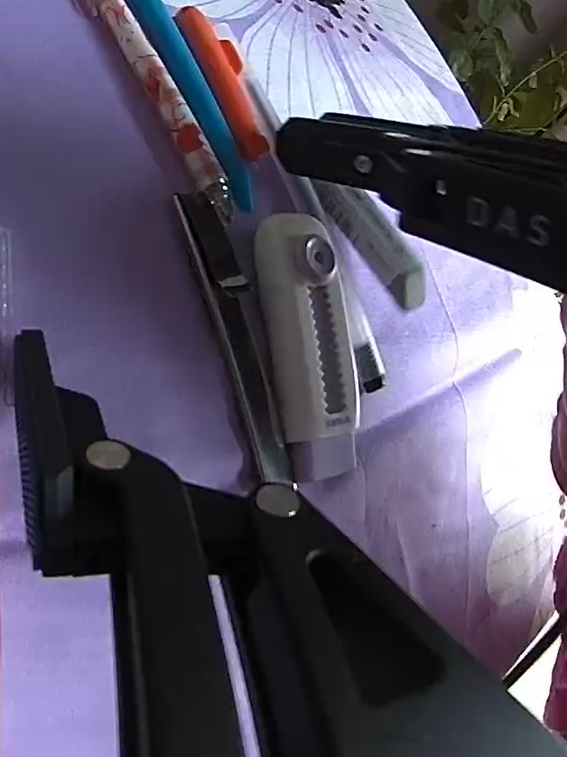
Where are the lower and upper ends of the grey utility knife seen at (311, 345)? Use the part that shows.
(320, 480) and (290, 210)
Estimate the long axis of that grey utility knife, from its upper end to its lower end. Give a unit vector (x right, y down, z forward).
x=0.12, y=0.99, z=-0.08
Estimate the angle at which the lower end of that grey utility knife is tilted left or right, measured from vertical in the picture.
6° right
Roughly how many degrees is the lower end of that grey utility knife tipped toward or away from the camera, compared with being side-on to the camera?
8° toward the camera
